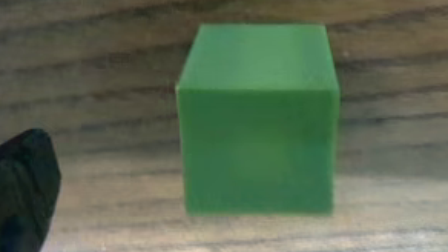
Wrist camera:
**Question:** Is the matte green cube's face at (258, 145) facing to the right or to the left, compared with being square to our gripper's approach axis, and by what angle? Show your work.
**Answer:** Normal (right, down, forward): (-0.10, 0.49, -0.87)
Fingers: (0.10, -0.66, 0.74)
Result: 0°.

